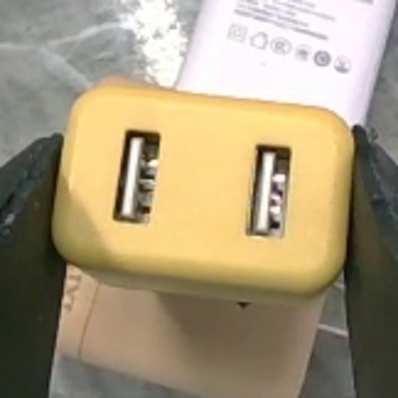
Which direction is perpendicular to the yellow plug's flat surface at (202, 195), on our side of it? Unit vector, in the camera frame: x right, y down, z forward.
x=-0.06, y=-0.14, z=-0.99
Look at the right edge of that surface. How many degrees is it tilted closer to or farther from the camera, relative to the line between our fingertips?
1° closer.
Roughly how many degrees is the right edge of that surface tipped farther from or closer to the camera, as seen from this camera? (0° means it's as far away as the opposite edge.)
3° closer.
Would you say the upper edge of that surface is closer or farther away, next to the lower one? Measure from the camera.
Farther away.
